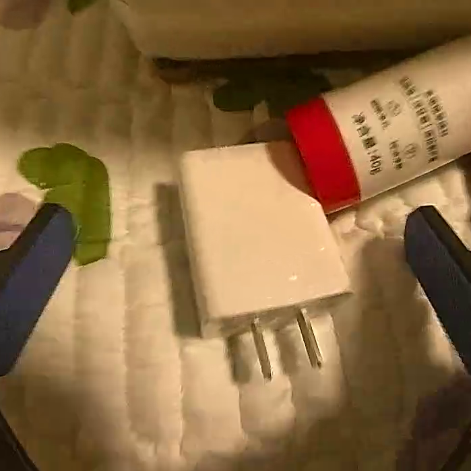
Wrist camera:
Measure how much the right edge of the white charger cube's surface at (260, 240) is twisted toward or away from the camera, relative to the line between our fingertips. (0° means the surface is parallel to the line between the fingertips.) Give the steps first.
Normal (right, down, forward): [0.07, -0.37, -0.93]
Line between the fingertips: [1.00, 0.00, 0.01]
Result: Away by 3 degrees

